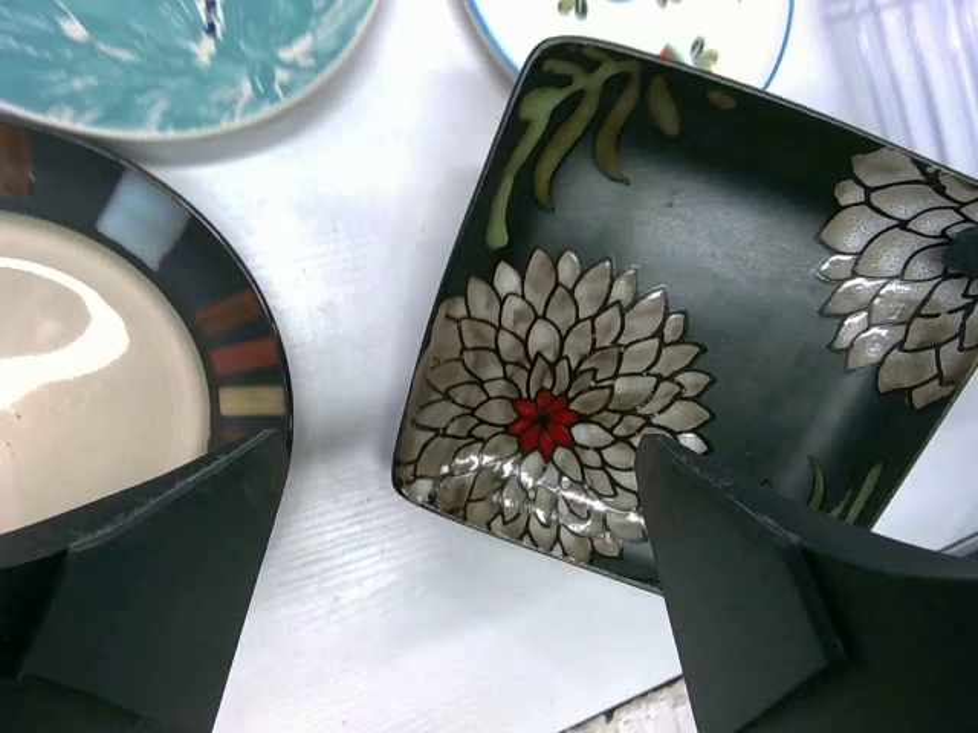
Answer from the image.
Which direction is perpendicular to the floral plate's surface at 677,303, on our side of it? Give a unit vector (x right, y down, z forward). x=-0.08, y=0.34, z=-0.94
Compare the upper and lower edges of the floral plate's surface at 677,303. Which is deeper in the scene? the lower edge
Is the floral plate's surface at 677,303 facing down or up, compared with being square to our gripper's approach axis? up
